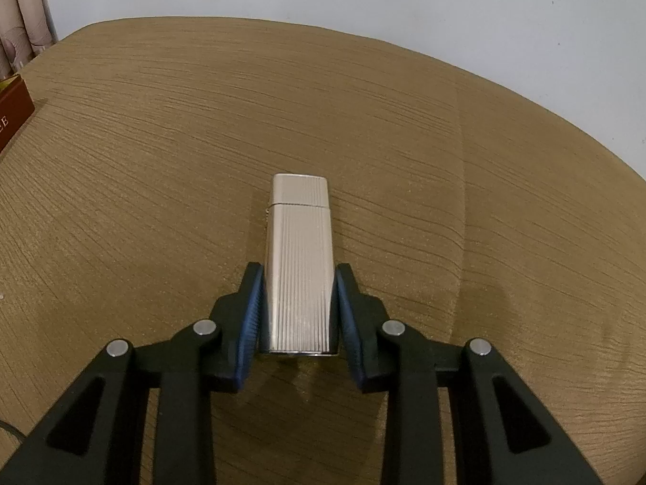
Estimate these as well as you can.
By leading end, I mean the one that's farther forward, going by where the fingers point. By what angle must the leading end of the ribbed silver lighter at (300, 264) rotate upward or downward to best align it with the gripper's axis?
turn it 37° downward

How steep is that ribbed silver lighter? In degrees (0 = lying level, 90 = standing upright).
2°

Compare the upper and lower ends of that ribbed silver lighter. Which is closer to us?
the lower end

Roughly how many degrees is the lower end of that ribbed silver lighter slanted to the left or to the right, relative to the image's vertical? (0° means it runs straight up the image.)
0°

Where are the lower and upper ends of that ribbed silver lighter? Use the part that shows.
(300, 355) and (300, 173)

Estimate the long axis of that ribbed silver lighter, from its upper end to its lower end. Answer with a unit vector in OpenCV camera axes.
x=0.04, y=0.88, z=-0.47

